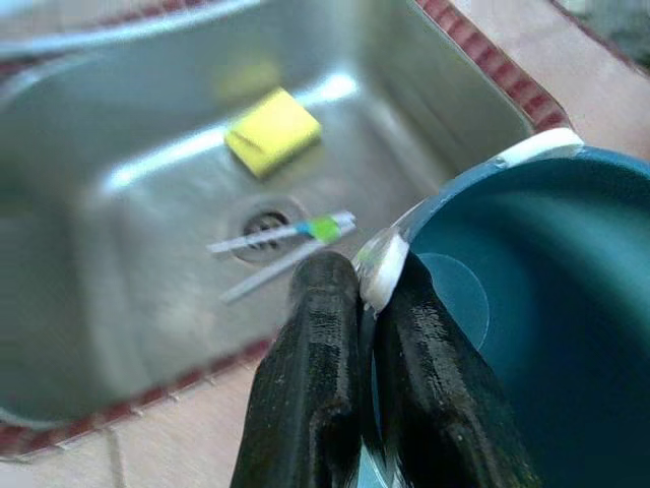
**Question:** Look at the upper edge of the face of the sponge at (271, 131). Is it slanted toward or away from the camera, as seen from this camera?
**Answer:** away from the camera

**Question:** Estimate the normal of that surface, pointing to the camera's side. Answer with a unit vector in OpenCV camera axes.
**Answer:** x=-0.01, y=-0.20, z=-0.98

